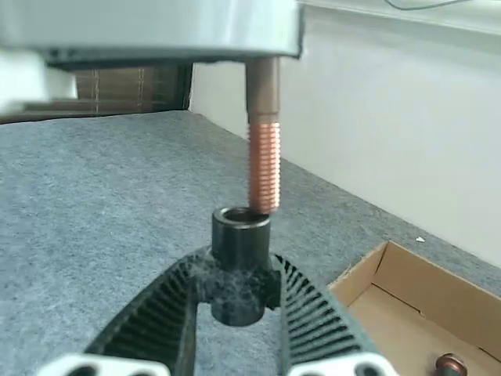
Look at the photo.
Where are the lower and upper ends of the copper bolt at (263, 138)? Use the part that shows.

(265, 214) and (261, 58)

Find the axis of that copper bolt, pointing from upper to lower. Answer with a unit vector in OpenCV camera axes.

x=0.03, y=0.99, z=0.15

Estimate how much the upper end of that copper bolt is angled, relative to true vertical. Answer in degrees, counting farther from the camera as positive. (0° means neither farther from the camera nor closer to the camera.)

17

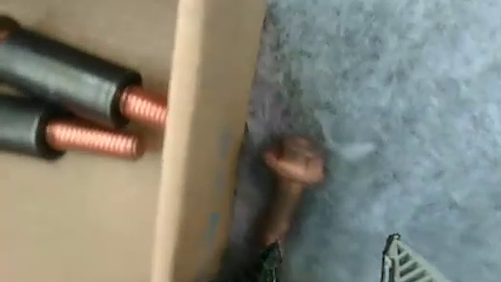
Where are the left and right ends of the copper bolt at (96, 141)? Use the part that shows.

(45, 132) and (143, 149)

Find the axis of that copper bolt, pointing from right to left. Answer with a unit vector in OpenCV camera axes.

x=-0.98, y=-0.17, z=0.14

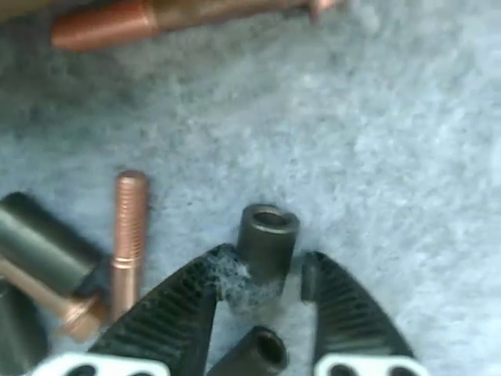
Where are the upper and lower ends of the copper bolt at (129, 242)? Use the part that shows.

(133, 170) and (123, 320)

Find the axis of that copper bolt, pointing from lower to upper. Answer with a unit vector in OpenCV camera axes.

x=0.14, y=-0.96, z=-0.24

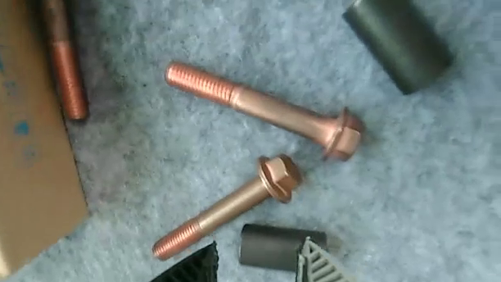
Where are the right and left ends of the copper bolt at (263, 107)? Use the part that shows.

(358, 143) and (166, 70)

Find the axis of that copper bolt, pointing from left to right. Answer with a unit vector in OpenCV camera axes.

x=0.92, y=0.36, z=-0.16

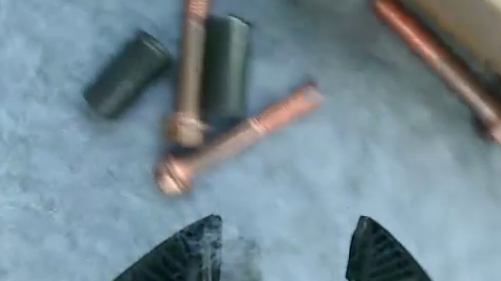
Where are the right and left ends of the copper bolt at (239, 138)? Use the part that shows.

(319, 91) and (158, 186)

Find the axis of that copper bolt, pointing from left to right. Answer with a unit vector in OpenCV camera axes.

x=0.86, y=-0.50, z=-0.08

